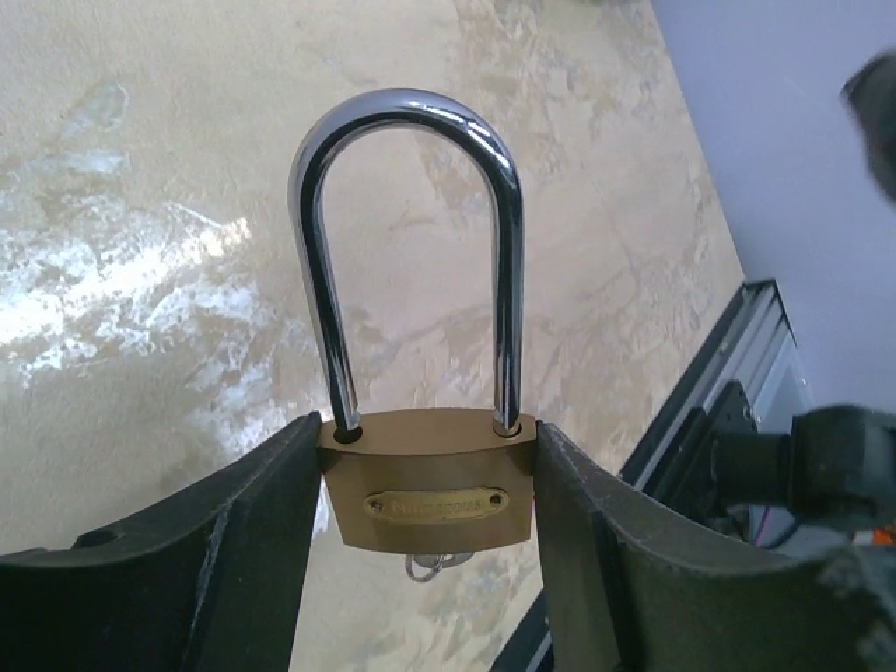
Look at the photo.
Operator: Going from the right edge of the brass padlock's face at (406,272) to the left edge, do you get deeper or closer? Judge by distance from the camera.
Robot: closer
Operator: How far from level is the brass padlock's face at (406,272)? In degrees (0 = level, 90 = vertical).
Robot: 0 deg
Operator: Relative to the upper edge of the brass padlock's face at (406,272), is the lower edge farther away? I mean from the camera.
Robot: no
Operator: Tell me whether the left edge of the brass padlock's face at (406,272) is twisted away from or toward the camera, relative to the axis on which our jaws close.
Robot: toward
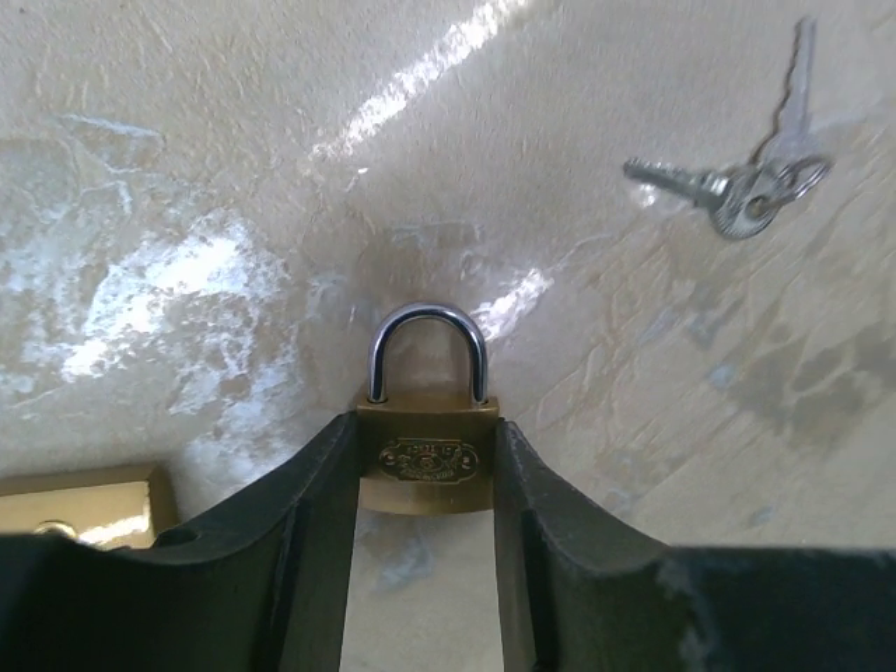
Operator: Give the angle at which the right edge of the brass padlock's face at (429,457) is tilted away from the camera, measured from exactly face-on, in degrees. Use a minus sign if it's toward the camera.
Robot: -3
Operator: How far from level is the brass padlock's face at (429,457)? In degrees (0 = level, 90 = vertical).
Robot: 8 deg
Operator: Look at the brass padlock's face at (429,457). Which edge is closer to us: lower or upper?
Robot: upper
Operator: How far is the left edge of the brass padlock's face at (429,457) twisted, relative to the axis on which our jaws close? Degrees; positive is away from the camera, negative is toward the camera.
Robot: 0
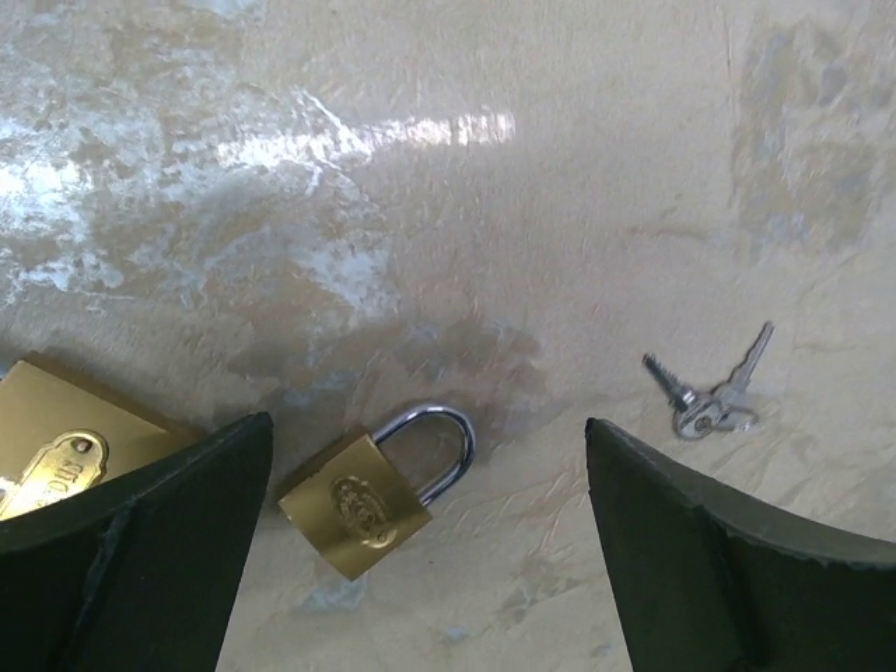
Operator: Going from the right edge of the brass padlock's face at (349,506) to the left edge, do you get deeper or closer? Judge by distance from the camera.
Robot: closer
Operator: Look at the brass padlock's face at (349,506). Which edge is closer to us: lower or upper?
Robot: upper
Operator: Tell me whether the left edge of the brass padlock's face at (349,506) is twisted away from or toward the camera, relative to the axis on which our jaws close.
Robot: toward
